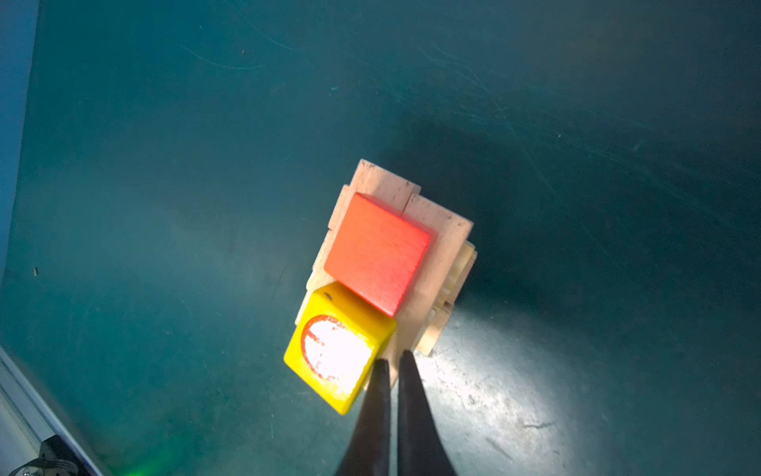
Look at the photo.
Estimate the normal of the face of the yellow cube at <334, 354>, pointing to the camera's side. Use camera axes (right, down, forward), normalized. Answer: [-0.33, 0.03, -0.94]
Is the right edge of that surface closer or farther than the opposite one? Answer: Closer
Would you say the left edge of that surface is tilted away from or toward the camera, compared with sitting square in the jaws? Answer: Away from the camera
